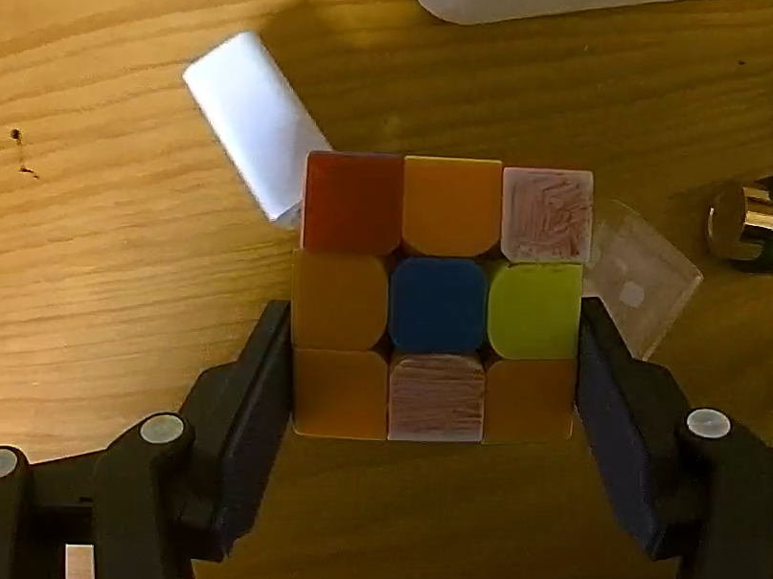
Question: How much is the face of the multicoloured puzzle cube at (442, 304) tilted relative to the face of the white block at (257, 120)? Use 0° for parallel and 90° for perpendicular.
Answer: 7 degrees

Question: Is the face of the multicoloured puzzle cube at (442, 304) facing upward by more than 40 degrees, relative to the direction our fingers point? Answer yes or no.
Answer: no

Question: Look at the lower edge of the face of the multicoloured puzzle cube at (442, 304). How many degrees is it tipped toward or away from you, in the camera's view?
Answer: 12 degrees away from me

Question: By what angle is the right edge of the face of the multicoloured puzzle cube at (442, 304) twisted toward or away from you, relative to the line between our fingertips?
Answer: 2 degrees away from me

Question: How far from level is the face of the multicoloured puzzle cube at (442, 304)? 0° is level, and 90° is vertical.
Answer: 8 degrees

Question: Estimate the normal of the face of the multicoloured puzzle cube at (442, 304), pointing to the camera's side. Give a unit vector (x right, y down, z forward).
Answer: x=-0.03, y=0.18, z=-0.98

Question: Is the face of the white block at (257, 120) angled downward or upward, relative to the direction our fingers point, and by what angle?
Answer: 24 degrees upward

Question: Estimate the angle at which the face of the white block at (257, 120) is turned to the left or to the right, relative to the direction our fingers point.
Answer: 3 degrees to the right

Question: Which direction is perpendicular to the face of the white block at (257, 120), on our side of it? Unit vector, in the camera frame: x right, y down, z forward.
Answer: x=-0.01, y=0.07, z=-1.00

